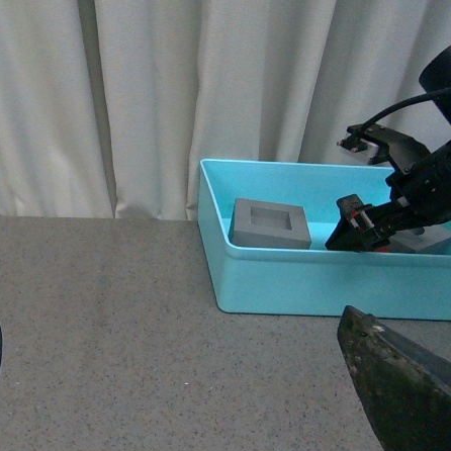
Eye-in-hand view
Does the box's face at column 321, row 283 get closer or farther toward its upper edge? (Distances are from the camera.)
Closer
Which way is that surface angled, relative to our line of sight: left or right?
Right
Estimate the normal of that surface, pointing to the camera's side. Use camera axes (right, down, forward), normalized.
x=0.17, y=0.59, z=-0.79
